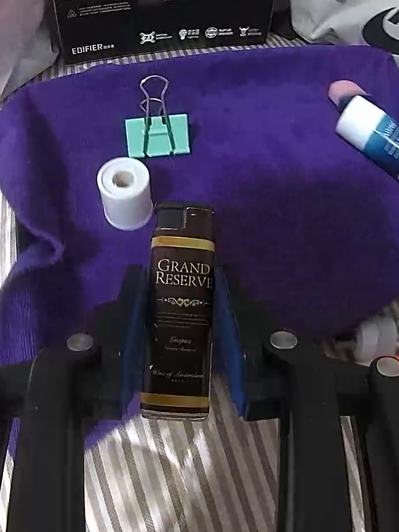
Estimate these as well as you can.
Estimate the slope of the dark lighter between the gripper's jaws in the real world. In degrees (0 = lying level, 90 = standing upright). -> 7 deg
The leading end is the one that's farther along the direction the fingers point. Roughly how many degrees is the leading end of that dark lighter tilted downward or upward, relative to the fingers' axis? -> 45 deg up
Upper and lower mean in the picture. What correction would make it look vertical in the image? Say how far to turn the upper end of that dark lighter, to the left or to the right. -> turn it 2 deg left
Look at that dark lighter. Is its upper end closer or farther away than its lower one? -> farther away
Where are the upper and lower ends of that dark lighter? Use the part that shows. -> <185, 203> and <176, 420>
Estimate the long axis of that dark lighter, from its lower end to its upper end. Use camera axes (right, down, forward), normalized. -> (0.02, -0.96, 0.28)
